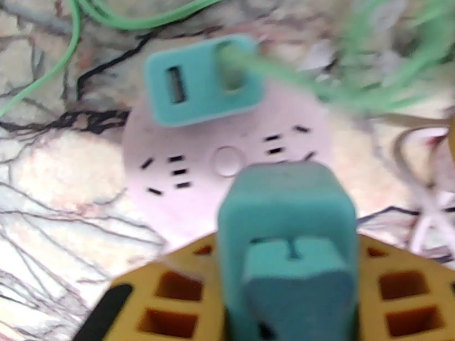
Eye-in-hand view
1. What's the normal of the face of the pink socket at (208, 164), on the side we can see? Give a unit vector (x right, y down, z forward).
[0.00, 0.19, -0.98]
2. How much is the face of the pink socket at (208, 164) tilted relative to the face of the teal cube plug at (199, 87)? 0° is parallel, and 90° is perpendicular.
3 degrees
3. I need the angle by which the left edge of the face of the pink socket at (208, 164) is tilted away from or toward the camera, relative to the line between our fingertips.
toward by 7 degrees
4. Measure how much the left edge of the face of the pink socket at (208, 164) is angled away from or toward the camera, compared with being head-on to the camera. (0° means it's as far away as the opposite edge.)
away by 3 degrees
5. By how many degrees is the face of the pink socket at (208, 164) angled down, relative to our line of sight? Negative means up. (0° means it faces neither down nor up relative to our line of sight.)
10
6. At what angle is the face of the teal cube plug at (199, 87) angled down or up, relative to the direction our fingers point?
up by 29 degrees
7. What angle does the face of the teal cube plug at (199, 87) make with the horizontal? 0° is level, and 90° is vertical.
3 degrees
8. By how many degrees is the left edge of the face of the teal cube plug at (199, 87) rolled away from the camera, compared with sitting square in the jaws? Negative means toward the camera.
-8
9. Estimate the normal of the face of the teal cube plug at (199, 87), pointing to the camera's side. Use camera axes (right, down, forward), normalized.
[0.01, 0.23, -0.97]
